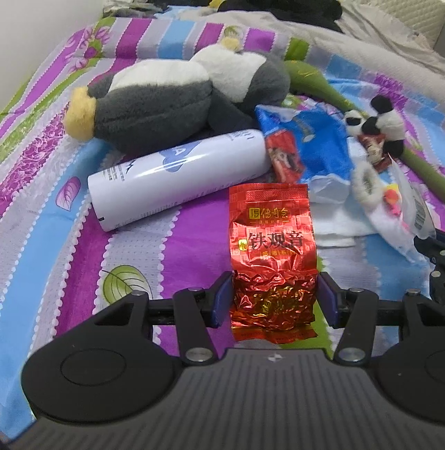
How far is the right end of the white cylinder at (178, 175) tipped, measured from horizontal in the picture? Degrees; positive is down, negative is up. -18
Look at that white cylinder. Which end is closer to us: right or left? The left end.
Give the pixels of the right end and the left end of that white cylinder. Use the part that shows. (267, 150) and (93, 206)
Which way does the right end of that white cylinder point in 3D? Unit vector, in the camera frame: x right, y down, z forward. [0.88, -0.35, 0.32]
